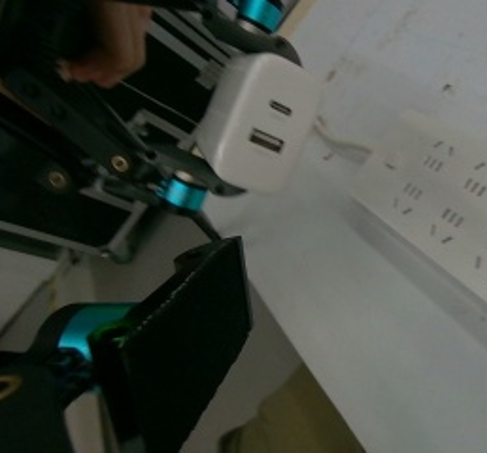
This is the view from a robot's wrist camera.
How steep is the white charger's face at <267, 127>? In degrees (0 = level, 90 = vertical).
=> 72°
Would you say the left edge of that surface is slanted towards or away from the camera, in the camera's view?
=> towards
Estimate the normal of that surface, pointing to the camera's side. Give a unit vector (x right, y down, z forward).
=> x=0.14, y=0.25, z=-0.96
